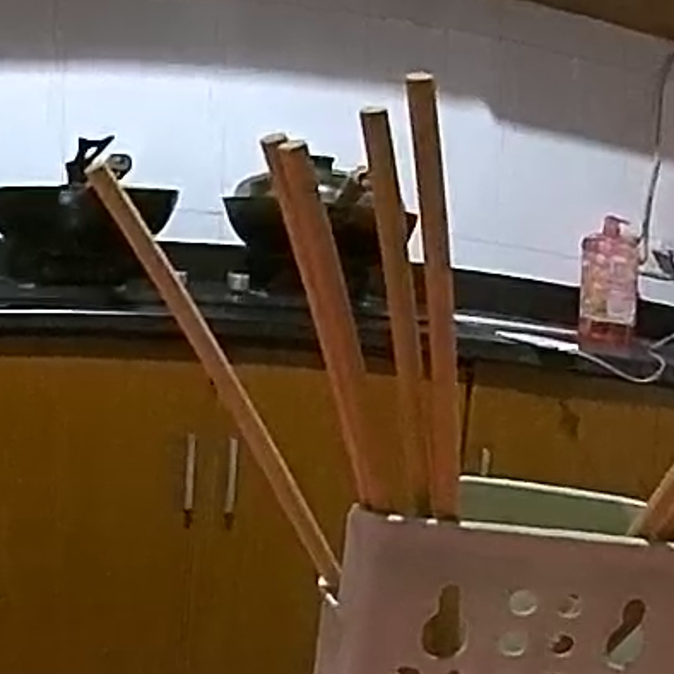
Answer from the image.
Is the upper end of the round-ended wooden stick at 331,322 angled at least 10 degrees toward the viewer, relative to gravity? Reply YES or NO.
YES
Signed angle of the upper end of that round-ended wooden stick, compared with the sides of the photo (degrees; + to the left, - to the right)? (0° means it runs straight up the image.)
13
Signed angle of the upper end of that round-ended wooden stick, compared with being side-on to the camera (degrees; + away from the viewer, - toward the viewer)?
-31
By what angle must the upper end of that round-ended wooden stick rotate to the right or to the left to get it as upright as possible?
Turn it 17 degrees right.
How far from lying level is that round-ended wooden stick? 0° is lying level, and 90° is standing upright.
59 degrees.
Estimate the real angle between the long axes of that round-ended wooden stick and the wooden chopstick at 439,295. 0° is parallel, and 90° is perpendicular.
8 degrees.
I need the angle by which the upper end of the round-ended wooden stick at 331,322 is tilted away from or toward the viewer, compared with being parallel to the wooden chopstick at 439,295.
5 degrees toward.
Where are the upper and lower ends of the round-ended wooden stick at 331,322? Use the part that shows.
284,134 and 371,513
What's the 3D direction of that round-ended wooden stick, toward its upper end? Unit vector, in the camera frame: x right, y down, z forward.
(-0.17, -0.85, -0.51)
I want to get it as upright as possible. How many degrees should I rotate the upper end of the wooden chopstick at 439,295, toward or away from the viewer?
Turn it 23 degrees away from the viewer.
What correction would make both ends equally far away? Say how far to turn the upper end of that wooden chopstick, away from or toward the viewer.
Turn it 24 degrees away from the viewer.
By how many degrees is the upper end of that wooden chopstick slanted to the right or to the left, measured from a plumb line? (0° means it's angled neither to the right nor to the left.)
8 degrees left.
